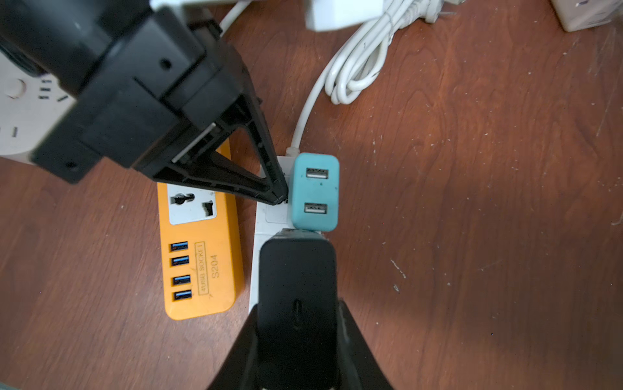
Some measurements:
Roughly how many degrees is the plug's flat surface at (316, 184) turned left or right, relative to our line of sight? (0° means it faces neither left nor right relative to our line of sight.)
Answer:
7° right
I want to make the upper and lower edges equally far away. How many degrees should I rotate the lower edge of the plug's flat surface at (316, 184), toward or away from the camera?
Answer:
turn it 7° away from the camera
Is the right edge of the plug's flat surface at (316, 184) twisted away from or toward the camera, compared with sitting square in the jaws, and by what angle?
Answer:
4° away from the camera
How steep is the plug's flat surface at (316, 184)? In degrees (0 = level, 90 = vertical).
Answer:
4°
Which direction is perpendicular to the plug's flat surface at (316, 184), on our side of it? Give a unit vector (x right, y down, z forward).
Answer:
[0.10, -0.07, -0.99]
